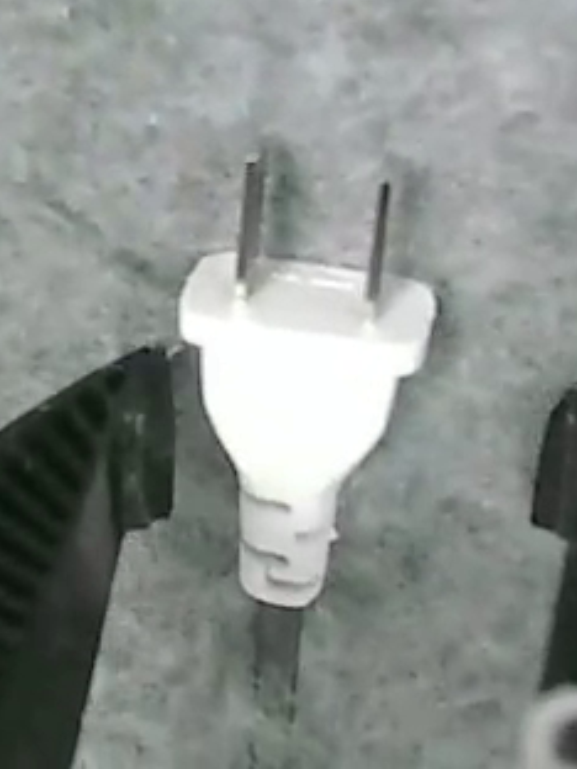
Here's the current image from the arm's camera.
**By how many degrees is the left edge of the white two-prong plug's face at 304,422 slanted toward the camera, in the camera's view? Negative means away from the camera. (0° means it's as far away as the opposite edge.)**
-11

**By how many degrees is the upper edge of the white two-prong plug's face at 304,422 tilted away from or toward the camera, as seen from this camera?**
38 deg toward the camera

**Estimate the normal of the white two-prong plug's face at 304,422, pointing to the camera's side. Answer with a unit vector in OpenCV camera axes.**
[-0.16, 0.59, -0.79]

